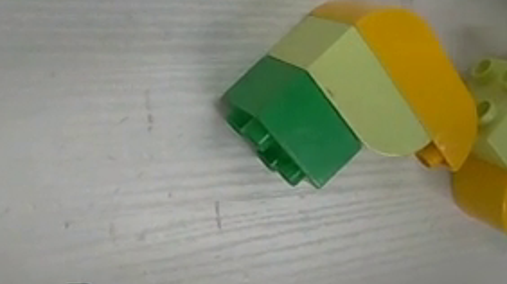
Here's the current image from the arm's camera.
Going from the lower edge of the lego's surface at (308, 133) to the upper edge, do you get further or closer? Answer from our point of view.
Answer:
Closer.
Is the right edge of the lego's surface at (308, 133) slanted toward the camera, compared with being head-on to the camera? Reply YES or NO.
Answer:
NO
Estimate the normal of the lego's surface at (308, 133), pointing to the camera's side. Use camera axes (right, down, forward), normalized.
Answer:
x=0.30, y=0.20, z=-0.93
